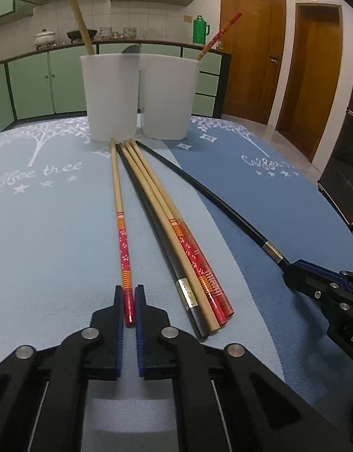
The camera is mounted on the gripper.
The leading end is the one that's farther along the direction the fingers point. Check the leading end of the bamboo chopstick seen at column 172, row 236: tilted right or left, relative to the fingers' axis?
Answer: Left.
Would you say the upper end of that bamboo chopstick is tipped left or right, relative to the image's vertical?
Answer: Left.
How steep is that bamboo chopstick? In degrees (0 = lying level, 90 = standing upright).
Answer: 1 deg.
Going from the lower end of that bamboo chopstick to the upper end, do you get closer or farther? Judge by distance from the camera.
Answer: Farther.
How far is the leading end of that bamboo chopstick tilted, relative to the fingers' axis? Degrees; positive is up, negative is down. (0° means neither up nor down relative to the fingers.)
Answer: 34
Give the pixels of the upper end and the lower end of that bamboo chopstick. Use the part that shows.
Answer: column 122, row 144 and column 215, row 330
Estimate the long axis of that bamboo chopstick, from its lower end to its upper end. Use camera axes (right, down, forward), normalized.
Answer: (-0.39, -0.71, 0.58)
